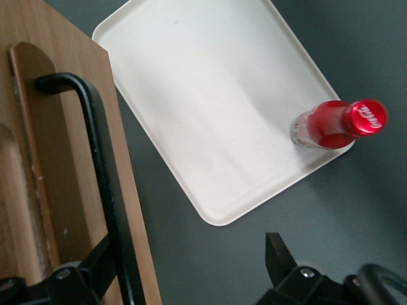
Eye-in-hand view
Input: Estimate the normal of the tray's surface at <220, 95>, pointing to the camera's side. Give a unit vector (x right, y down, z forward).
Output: x=-0.13, y=0.04, z=-0.99
